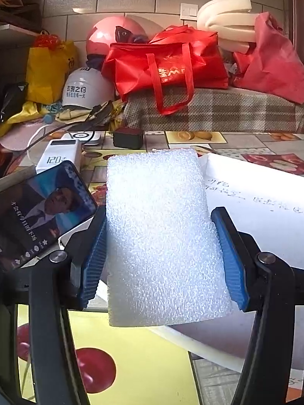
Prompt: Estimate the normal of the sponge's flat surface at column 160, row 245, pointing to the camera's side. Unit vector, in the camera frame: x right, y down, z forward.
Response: (-0.04, -0.40, -0.92)

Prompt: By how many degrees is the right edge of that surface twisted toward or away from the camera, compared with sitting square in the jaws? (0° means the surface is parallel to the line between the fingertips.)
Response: 2 degrees toward

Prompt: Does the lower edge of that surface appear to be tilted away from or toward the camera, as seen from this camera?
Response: toward

